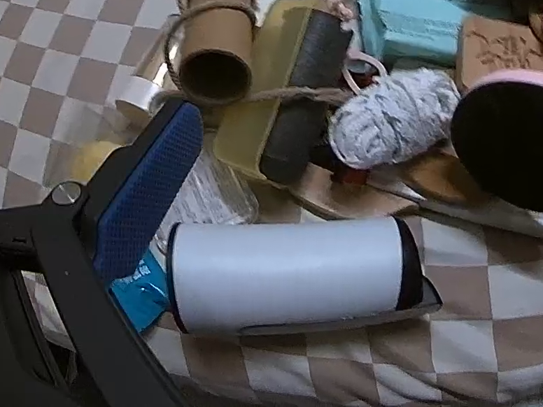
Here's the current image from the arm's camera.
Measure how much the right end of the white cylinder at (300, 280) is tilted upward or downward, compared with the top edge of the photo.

up by 4 degrees

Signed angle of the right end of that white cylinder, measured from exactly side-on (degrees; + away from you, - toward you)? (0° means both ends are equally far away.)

0

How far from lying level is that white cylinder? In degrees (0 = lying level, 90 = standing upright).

4 degrees

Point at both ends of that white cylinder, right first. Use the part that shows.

(434, 262) and (166, 279)

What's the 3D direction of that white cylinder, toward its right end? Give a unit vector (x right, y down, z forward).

x=1.00, y=-0.06, z=-0.05

